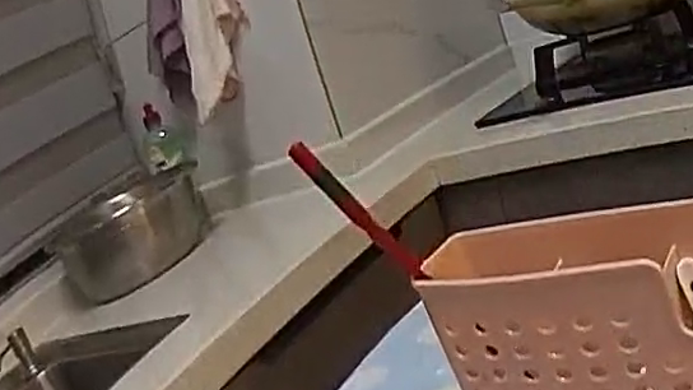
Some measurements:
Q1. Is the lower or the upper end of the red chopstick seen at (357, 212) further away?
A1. the lower end

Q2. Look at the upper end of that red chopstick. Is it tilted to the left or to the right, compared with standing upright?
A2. to the left

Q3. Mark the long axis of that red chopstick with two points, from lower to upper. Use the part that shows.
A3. (424, 279) and (291, 145)

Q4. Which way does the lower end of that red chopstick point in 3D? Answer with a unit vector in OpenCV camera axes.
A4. (0.69, 0.67, 0.28)

